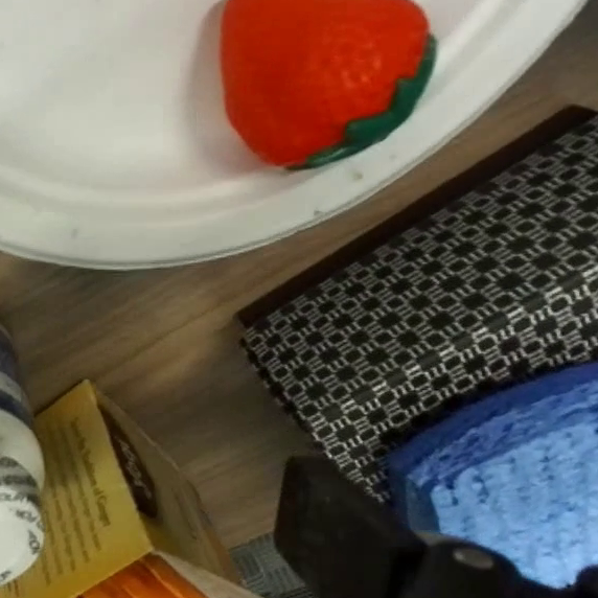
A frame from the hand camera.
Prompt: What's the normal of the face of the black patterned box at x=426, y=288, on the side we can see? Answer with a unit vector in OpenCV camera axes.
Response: [-0.38, -0.66, -0.65]

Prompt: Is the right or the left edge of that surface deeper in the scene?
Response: the left edge

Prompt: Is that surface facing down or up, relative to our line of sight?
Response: up

